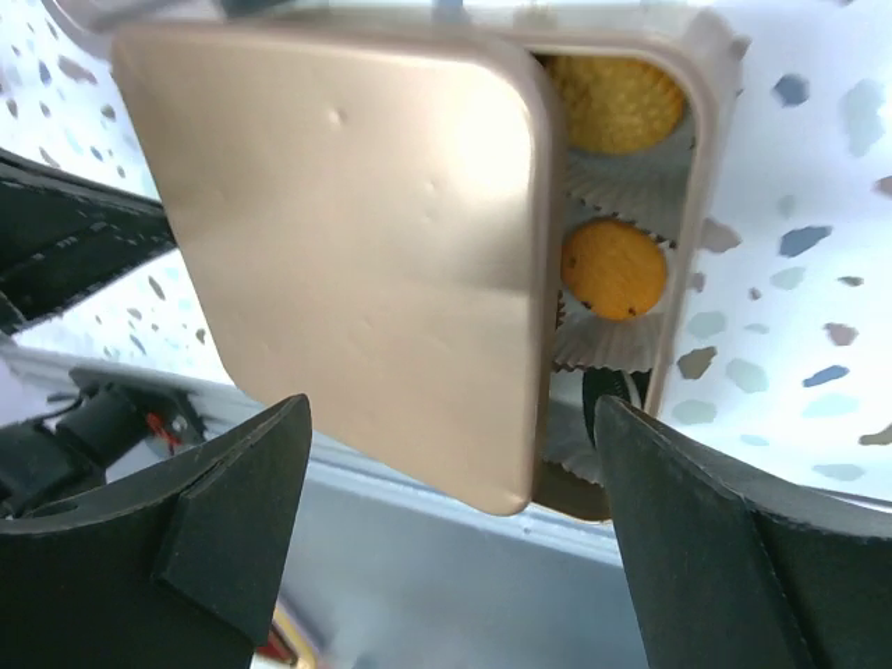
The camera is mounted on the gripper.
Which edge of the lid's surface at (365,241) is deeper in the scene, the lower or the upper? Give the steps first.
Normal (right, down, forward): (-0.53, 0.51, -0.68)
Result: lower
